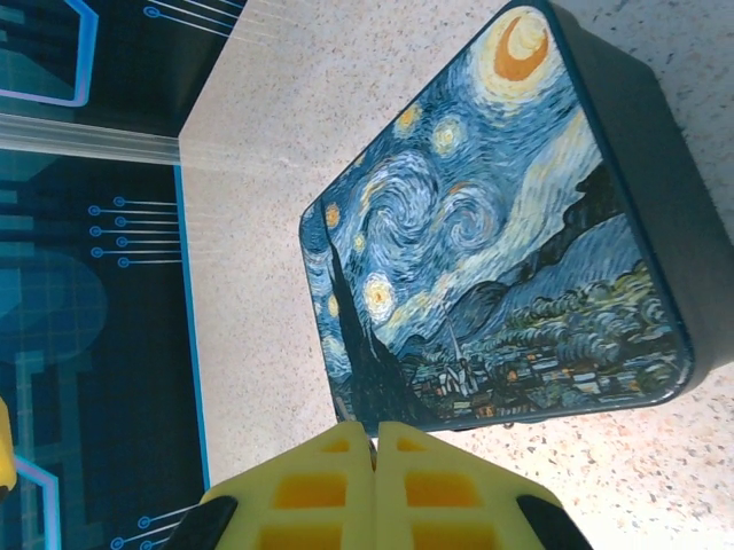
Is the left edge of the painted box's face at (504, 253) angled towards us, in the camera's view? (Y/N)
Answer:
N
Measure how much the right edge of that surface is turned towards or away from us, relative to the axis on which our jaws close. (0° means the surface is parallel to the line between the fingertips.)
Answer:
towards by 53 degrees
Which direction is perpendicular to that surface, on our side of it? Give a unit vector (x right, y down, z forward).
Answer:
x=-0.81, y=0.04, z=-0.59
